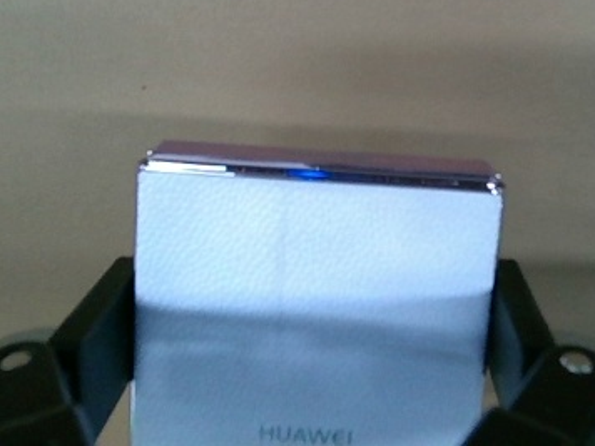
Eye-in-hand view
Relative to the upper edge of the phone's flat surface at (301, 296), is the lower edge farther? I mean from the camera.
yep
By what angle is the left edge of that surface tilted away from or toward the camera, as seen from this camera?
6° away from the camera
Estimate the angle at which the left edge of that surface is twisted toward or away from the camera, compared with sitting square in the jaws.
1° away from the camera
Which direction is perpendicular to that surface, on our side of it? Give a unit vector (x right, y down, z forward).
x=-0.10, y=0.33, z=-0.94
